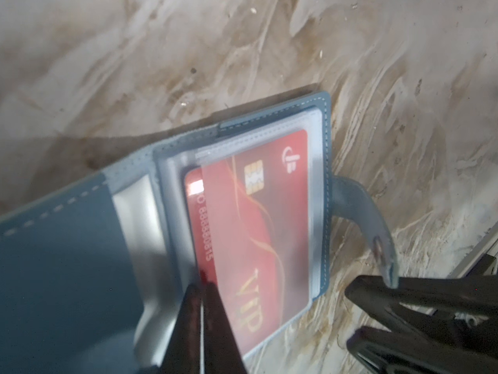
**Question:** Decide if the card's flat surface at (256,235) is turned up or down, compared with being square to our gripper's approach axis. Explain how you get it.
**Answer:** Normal (right, down, forward): x=0.65, y=0.27, z=-0.71
Fingers: x=-0.16, y=-0.56, z=0.81
Result: up

